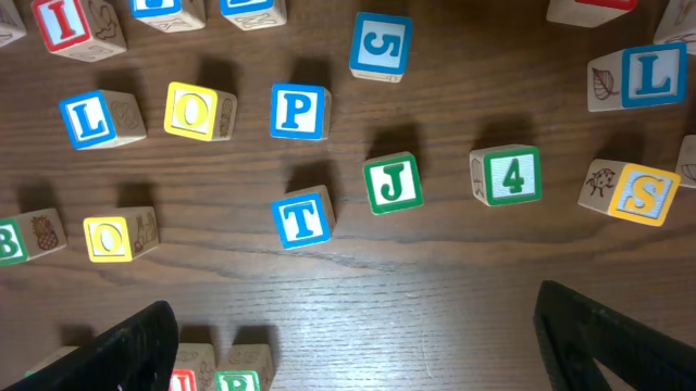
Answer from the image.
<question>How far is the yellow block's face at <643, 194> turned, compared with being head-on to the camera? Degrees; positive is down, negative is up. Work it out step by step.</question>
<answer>Normal (right, down, forward): x=-0.09, y=0.18, z=-0.98
Result: 12</answer>
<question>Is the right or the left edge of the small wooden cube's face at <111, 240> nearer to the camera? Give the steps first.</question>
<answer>Normal (right, down, forward): x=-0.07, y=0.19, z=-0.98
Result: The right edge</answer>
